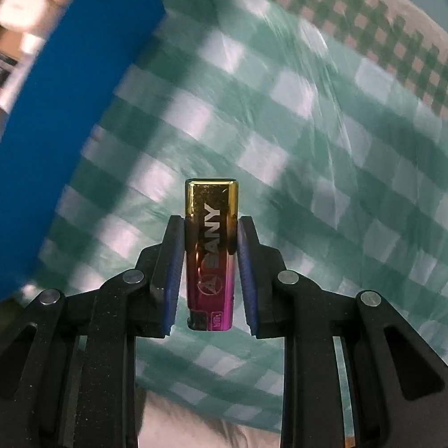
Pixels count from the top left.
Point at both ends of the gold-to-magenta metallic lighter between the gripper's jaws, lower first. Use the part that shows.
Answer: <210, 331> and <214, 178>
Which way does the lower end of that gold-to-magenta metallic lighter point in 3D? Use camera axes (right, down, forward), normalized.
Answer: [-0.03, 0.98, 0.21]
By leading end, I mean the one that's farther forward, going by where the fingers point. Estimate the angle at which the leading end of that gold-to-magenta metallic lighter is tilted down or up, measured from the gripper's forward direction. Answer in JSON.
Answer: {"direction": "up", "degrees": 73}
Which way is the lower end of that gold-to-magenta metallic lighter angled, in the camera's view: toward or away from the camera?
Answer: Away.
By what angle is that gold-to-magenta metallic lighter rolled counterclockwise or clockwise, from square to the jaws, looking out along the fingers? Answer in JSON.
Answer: {"direction": "clockwise", "degrees": 1}
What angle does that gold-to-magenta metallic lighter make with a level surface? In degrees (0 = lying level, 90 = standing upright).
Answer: 1°.
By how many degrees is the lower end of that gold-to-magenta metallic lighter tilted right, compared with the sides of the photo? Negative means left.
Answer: -1
